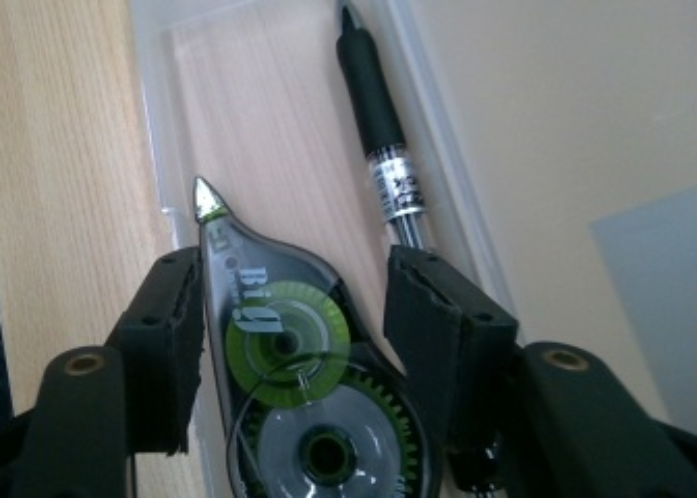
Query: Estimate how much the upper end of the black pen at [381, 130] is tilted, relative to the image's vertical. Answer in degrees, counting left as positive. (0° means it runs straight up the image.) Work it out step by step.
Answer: Ends: upper [341, 0]; lower [417, 249]
Result: 17
